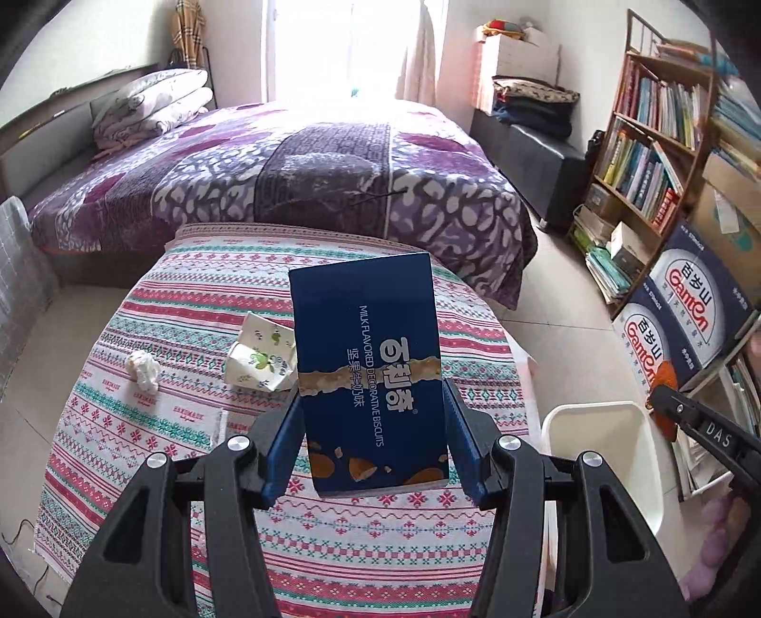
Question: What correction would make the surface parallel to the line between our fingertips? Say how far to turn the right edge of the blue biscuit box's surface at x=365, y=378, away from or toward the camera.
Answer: turn it away from the camera by 2 degrees

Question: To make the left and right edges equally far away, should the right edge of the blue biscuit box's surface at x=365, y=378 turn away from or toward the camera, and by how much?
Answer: turn it away from the camera by 3 degrees

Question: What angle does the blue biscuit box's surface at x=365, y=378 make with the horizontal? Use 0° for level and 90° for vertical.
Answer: 36 degrees

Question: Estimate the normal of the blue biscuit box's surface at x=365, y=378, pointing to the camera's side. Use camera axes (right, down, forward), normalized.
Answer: [0.00, -0.10, -0.99]

